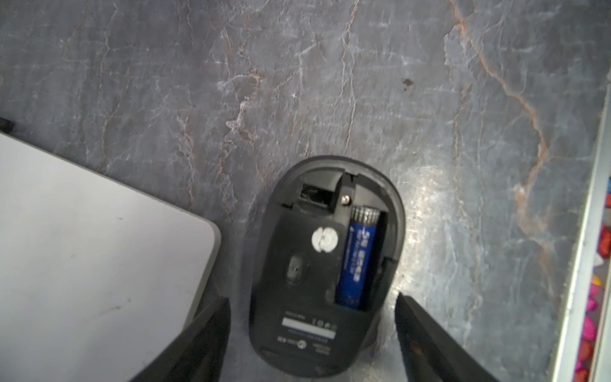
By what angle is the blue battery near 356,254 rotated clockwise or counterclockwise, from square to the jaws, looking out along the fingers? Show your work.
Ends: upper 366,206; lower 346,307
Axis, lower to upper (right, down, forward): [0.21, -0.98, -0.01]
Fingers: [0.01, -0.46, 0.89]
Result: clockwise by 14°
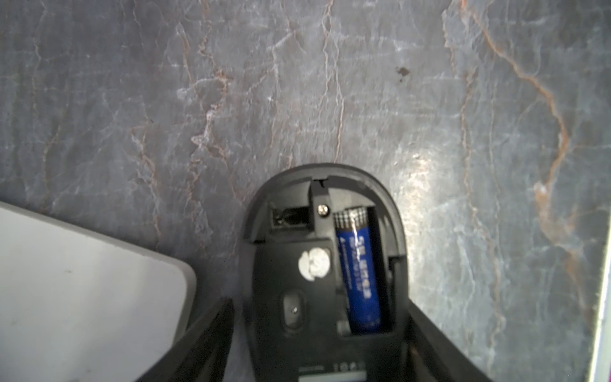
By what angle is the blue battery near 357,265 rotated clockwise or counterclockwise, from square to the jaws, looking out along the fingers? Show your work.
Ends: upper 351,208; lower 365,332
Axis, lower to upper (right, down, forward): [-0.10, -0.99, 0.08]
Fingers: [0.01, -0.46, 0.89]
Result: counterclockwise by 6°
